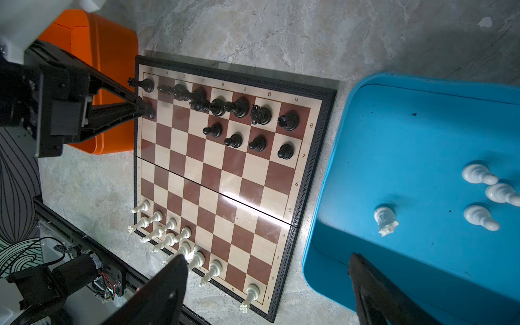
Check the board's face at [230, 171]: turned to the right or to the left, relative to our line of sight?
left

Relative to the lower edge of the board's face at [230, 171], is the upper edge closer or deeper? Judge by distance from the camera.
closer

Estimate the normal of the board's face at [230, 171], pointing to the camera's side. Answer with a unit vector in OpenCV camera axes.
[-0.41, 0.18, -0.89]

